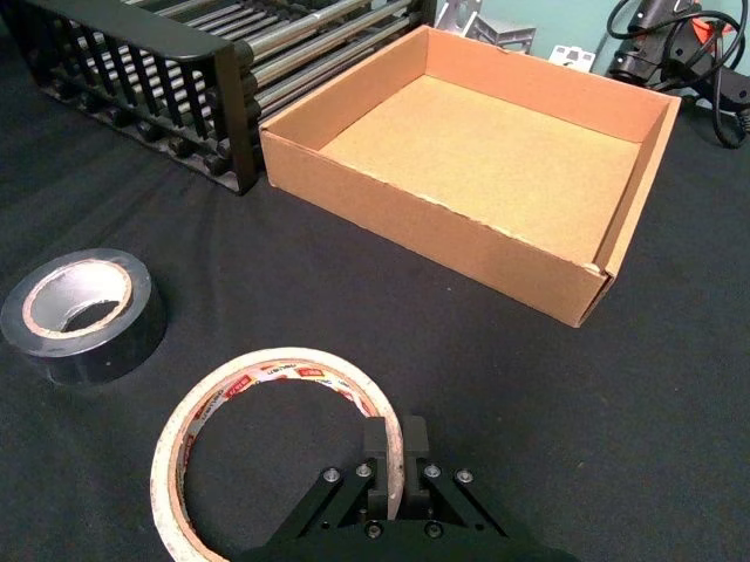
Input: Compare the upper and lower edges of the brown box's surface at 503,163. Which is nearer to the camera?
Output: Lower
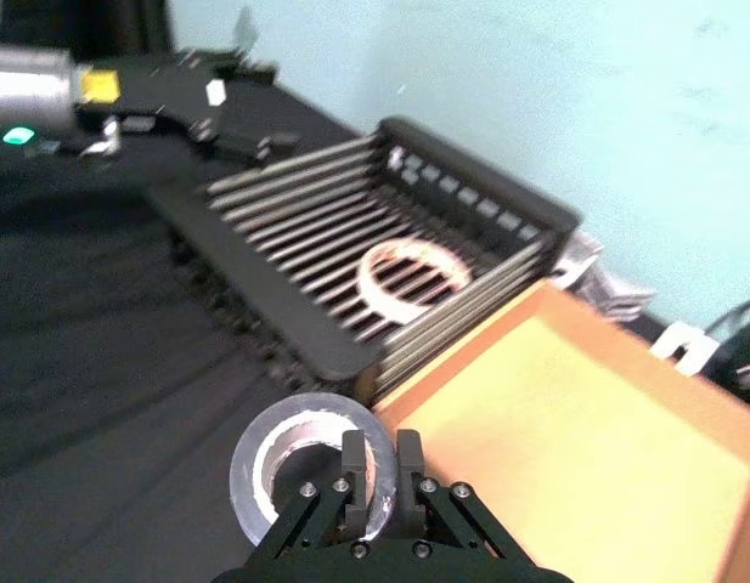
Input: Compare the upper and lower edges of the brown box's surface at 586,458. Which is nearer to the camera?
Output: Lower
